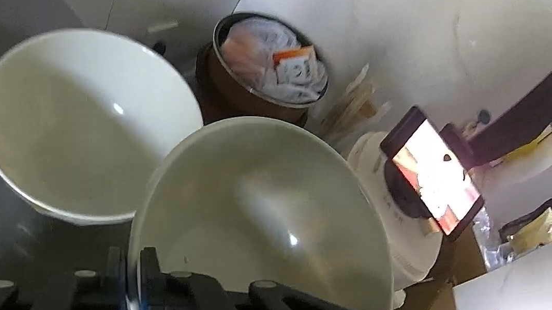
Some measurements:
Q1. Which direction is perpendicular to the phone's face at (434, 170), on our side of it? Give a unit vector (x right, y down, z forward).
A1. x=0.01, y=-0.02, z=-1.00

